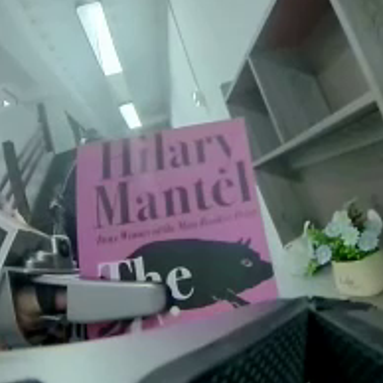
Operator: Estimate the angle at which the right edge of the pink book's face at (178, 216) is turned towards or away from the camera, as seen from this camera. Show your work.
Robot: Normal (right, down, forward): (-0.21, -0.24, -0.95)
Result: 15° towards the camera
